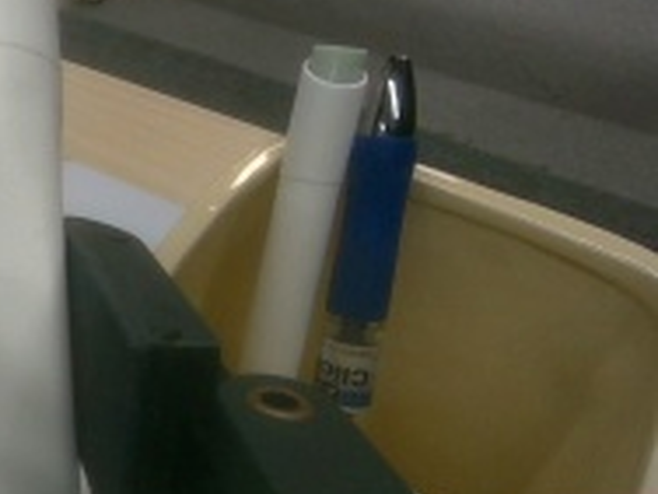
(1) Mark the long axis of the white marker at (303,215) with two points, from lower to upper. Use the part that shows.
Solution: (268,375) and (339,48)
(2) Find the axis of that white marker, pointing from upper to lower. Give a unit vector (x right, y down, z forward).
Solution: (-0.20, 0.97, 0.16)
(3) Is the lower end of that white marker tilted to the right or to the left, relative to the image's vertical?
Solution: To the left.
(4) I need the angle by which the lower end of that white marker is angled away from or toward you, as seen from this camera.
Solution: Away from me by 8°.
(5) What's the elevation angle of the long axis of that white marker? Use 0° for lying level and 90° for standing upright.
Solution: 57°.
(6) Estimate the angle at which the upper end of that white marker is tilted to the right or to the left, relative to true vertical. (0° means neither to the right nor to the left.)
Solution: To the left by 9°.
